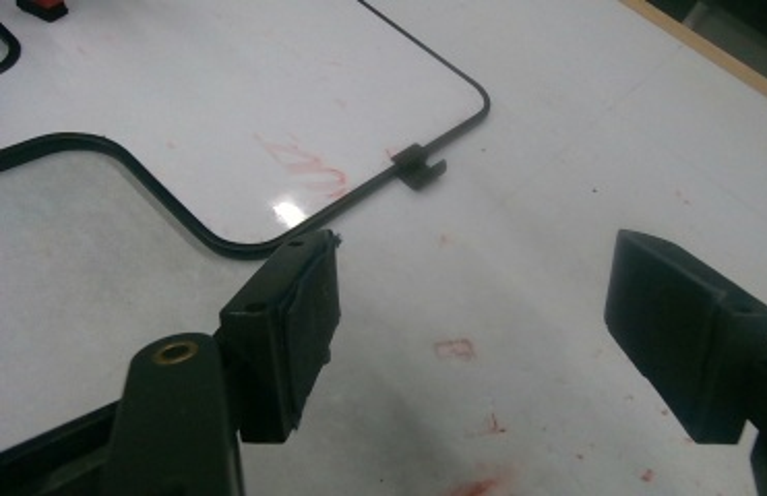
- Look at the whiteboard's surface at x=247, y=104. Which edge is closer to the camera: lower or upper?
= The lower edge
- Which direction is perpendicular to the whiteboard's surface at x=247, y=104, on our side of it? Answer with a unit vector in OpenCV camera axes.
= x=0.18, y=-0.56, z=-0.81
